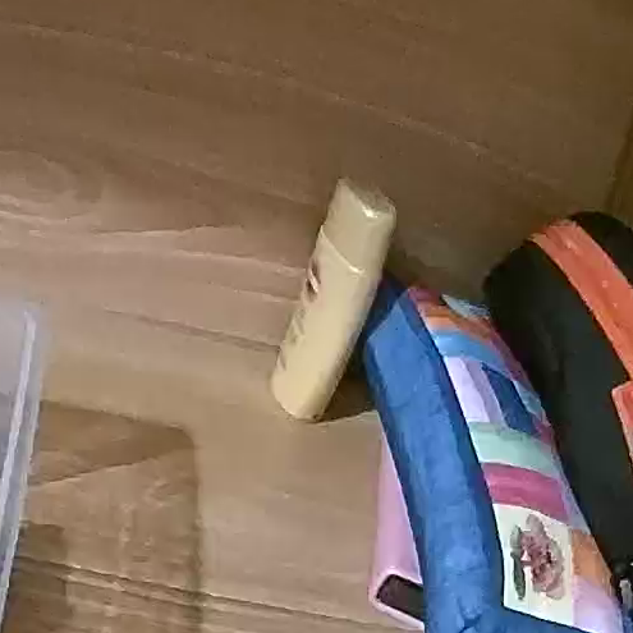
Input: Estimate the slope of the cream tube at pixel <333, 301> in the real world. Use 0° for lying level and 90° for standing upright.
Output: 89 degrees
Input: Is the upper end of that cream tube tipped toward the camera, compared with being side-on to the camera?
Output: Yes
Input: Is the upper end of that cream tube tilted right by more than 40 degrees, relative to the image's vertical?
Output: No
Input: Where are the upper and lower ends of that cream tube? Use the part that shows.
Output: <369, 187> and <290, 413>
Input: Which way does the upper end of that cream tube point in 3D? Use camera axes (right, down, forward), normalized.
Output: x=0.34, y=-0.83, z=-0.45
